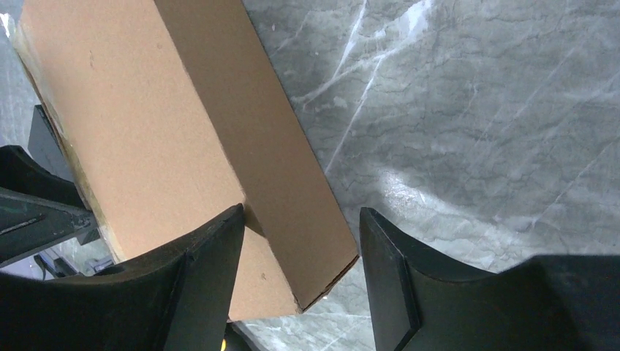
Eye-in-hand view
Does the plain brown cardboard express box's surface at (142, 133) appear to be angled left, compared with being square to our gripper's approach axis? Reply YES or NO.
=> YES
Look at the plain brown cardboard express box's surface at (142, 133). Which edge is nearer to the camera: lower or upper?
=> Upper.
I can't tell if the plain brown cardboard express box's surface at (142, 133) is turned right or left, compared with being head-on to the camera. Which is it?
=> Left.
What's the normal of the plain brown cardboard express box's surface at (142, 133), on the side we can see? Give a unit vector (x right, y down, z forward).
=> x=-0.57, y=0.27, z=-0.78
